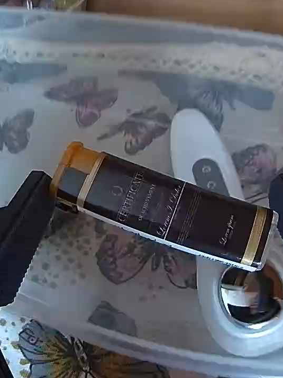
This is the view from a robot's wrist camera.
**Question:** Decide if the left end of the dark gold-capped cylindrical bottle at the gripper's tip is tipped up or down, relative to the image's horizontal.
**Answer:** up

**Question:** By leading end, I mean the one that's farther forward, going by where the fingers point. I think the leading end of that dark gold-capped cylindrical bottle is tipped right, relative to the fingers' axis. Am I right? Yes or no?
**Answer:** no

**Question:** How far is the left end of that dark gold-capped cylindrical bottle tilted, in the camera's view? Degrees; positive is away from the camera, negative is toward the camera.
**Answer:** 6

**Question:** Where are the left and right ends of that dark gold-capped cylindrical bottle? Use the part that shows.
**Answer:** (57,166) and (270,243)

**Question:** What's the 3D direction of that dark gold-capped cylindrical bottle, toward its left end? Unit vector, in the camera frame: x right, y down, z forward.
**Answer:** [-0.92, -0.35, 0.17]

